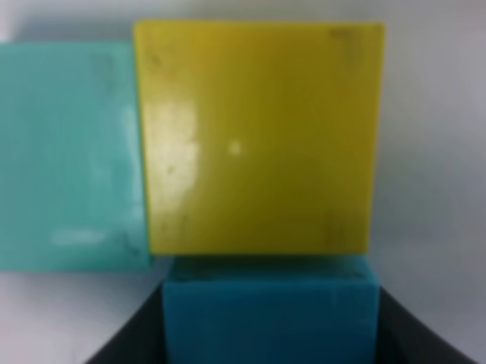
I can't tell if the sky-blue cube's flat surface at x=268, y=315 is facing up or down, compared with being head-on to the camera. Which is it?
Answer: down
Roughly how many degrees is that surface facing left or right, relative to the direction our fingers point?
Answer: 1 degree left
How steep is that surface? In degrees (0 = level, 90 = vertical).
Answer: 3 degrees
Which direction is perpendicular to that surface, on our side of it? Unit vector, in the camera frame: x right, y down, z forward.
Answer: x=-0.01, y=0.27, z=-0.96
